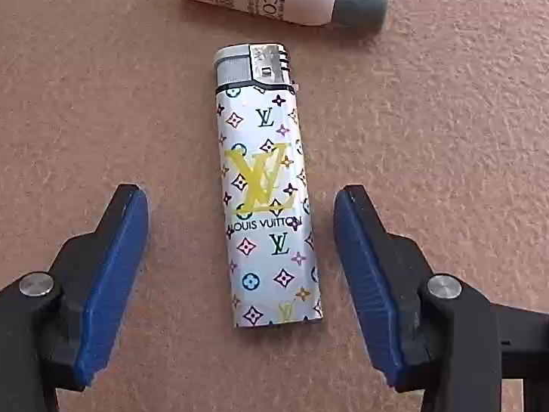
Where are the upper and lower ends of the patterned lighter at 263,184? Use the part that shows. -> 245,44 and 280,324
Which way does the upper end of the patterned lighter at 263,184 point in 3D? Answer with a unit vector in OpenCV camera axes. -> [-0.13, -0.97, 0.19]
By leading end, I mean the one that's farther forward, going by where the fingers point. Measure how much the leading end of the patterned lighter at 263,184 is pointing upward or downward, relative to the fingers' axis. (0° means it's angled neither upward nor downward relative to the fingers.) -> 48 degrees upward
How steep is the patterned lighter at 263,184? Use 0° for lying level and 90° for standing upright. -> 2 degrees
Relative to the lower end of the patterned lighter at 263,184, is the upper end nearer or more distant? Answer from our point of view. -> More distant
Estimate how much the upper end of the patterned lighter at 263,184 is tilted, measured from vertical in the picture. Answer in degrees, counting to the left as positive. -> 7
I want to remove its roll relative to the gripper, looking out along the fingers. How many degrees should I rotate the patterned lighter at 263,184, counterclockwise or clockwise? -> Turn it 8 degrees clockwise
